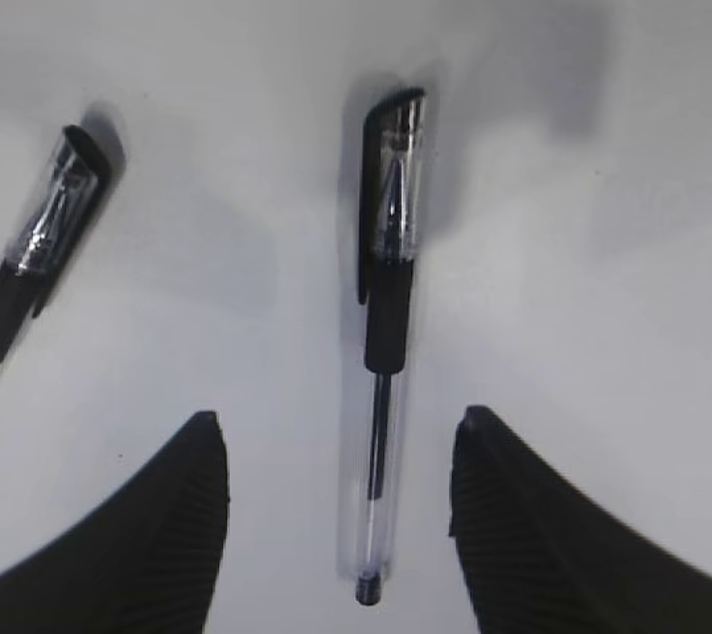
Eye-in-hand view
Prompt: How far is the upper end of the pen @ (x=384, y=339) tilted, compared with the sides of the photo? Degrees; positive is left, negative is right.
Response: -2

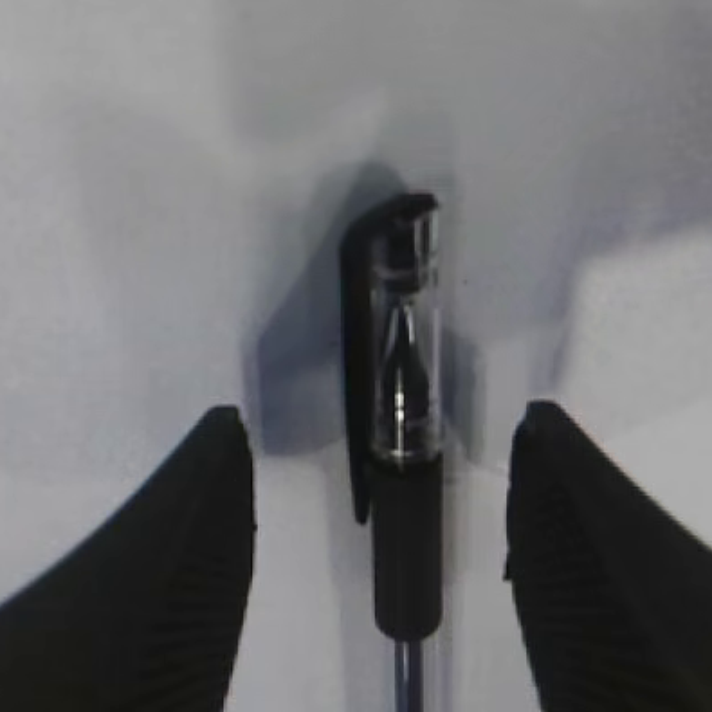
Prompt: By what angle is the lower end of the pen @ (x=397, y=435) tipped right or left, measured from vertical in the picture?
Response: Right by 3 degrees

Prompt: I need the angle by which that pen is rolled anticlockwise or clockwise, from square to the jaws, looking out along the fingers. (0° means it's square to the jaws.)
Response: Anticlockwise by 3 degrees

